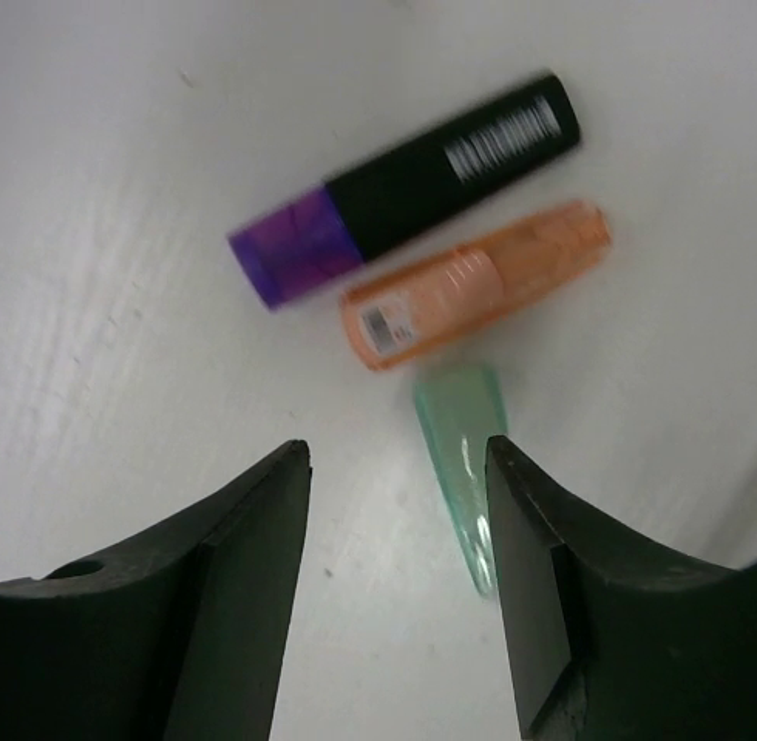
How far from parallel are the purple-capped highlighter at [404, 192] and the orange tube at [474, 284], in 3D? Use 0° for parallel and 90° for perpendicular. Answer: 4 degrees.
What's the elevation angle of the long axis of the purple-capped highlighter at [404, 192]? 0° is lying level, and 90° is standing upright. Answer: 2 degrees.
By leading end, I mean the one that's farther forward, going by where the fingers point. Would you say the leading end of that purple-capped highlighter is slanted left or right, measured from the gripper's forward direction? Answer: Right.
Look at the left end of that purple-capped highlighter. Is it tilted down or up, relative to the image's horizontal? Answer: Down.
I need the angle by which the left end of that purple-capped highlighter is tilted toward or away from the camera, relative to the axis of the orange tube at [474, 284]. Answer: Away by 1 degree.
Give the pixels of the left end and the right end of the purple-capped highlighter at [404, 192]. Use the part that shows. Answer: [250, 280] and [569, 100]
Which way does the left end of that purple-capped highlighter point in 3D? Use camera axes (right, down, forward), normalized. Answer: x=-0.87, y=0.48, z=0.10
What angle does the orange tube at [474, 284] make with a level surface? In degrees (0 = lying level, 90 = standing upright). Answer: 3 degrees.
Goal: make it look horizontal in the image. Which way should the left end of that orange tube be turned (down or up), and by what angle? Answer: Turn it up by 25 degrees.
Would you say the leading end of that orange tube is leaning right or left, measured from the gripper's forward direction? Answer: Right.
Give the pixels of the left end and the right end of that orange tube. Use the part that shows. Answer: [350, 342] and [606, 224]
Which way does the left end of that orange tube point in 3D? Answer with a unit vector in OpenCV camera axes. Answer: x=-0.91, y=0.42, z=0.07
